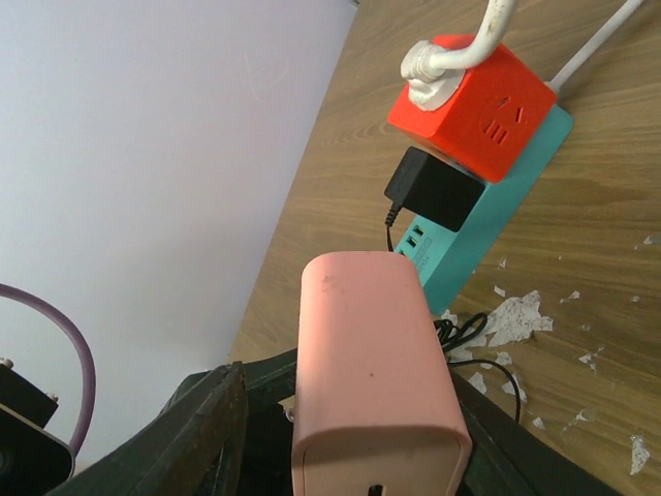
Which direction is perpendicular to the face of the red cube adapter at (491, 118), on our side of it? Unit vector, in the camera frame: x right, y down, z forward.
(0.29, 0.45, -0.85)
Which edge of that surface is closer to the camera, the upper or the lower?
Upper
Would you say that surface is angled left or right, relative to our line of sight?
Right
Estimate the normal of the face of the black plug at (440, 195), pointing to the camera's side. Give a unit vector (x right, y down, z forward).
(0.29, 0.40, -0.87)
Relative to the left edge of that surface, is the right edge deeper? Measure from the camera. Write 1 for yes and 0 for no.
1
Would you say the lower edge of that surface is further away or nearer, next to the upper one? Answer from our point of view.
Further away
